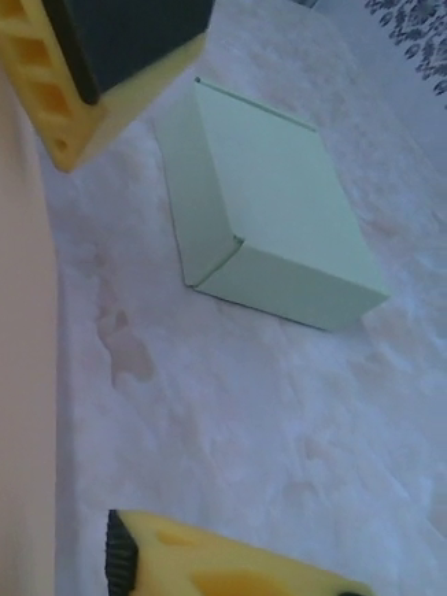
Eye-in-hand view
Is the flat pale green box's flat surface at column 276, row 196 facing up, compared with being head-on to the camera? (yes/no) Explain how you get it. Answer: Normal (right, down, forward): (0.60, -0.56, -0.58)
Result: yes
